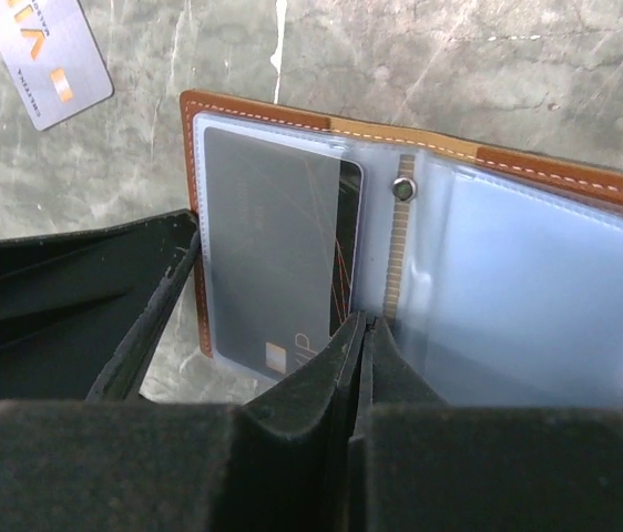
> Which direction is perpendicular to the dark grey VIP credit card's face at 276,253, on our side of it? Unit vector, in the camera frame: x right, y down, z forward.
(-0.54, 0.37, -0.75)
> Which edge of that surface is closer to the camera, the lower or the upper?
upper
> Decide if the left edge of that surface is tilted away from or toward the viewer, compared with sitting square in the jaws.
away
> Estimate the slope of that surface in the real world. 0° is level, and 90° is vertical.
1 deg
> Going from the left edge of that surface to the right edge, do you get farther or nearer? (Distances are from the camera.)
nearer
